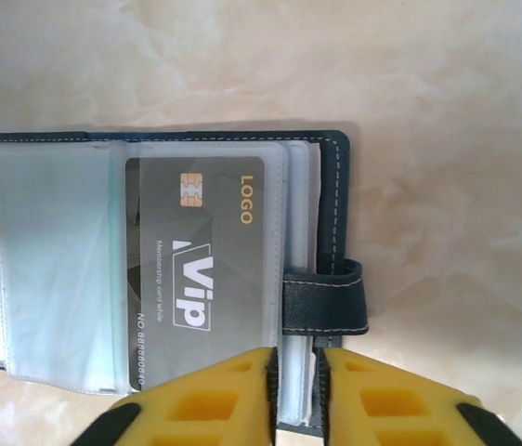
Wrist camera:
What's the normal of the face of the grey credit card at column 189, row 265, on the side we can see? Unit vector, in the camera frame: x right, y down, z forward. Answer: (-0.38, 0.08, -0.92)
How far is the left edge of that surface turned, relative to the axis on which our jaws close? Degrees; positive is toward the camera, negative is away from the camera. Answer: -17
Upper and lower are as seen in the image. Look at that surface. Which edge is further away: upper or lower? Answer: Lower
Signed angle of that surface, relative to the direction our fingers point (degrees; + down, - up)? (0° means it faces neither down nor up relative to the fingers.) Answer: -21
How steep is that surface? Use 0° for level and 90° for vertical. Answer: 2°
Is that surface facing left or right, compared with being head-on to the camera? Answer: Left
